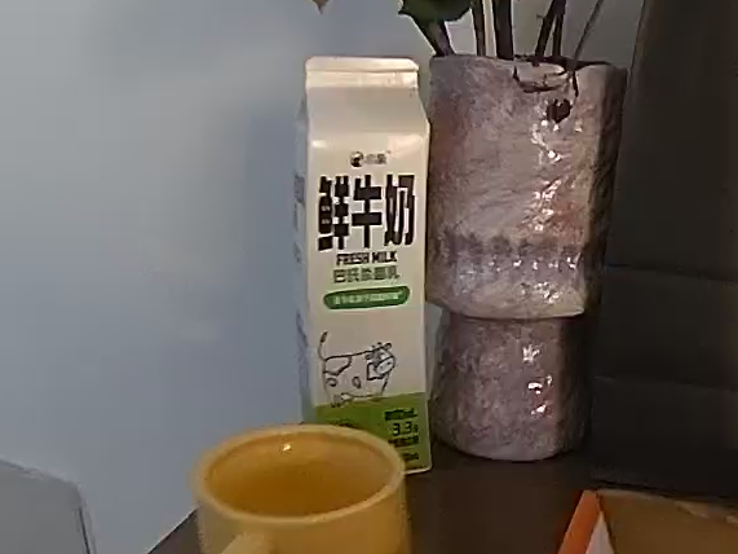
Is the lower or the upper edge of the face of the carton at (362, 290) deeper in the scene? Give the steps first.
Normal (right, down, forward): (0.20, 0.20, -0.96)
Result: the lower edge
